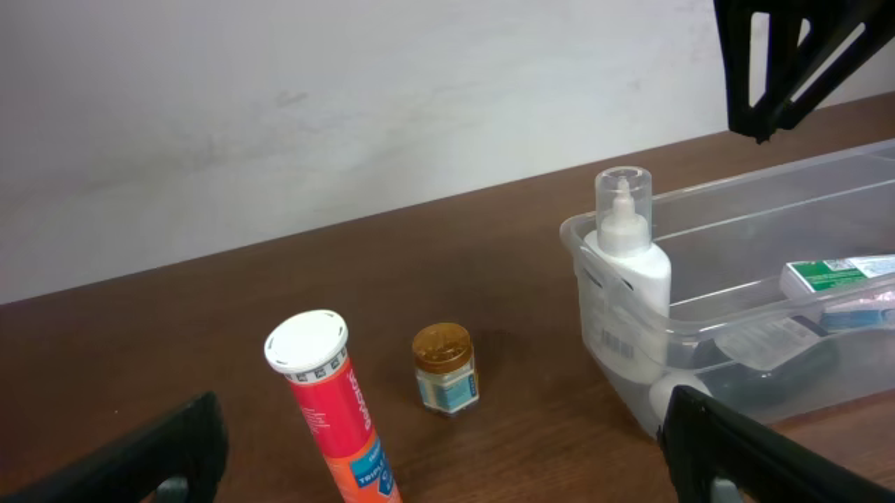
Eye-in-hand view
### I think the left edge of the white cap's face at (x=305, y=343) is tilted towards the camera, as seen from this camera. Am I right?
No

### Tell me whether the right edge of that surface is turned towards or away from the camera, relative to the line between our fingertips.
Towards

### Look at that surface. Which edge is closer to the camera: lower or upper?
Lower

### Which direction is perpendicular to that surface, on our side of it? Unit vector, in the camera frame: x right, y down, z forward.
(-0.18, -0.72, -0.67)

